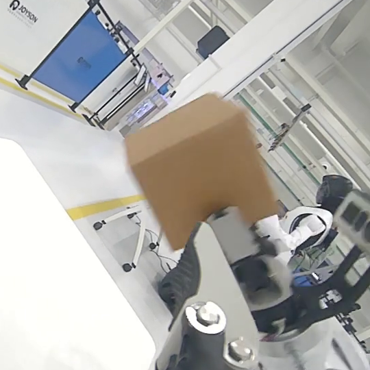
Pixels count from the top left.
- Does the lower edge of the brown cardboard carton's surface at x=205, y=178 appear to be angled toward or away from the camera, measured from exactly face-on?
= away from the camera
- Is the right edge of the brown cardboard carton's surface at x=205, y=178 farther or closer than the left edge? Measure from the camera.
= farther
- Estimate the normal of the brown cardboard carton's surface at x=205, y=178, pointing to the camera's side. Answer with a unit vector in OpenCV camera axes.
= x=0.21, y=0.41, z=-0.89
